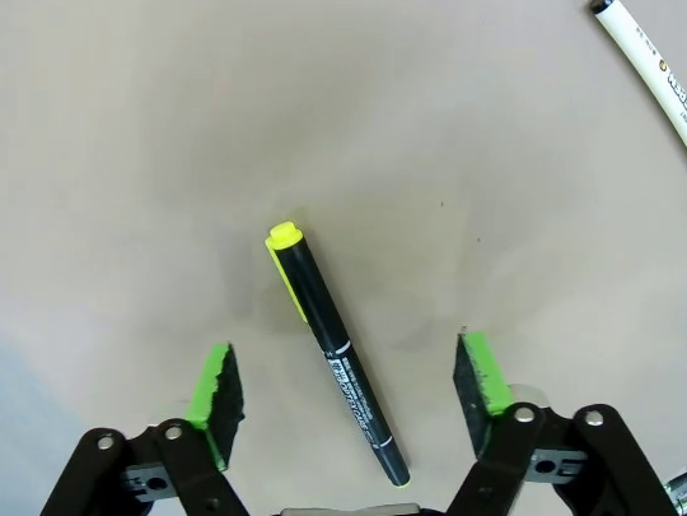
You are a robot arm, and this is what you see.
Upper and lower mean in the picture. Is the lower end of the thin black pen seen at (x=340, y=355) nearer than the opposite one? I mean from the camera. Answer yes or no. no
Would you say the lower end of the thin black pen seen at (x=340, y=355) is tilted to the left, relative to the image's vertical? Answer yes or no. no
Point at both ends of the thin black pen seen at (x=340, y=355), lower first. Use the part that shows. (x=404, y=485) and (x=279, y=224)
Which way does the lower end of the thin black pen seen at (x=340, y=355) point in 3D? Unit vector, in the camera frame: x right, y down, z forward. (0.36, 0.85, 0.38)
